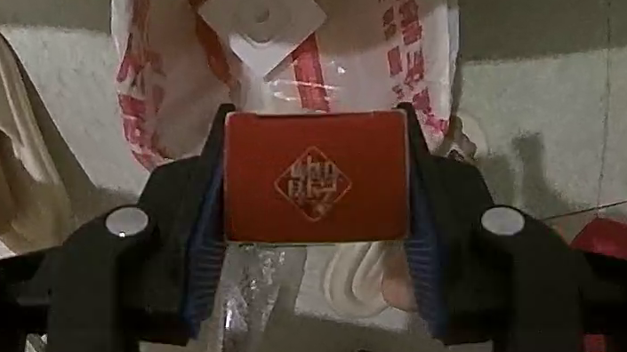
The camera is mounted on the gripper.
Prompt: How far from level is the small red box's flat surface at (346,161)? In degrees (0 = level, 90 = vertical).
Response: 25 degrees

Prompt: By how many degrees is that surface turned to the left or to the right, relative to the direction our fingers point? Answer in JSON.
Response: {"direction": "right", "degrees": 3}

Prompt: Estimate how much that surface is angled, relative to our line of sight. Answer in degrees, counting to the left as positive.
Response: -6

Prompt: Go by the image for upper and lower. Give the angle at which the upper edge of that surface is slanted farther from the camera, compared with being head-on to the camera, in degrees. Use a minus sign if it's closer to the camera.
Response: 7

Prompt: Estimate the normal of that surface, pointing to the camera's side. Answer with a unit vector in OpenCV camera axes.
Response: [0.05, -0.10, -0.99]

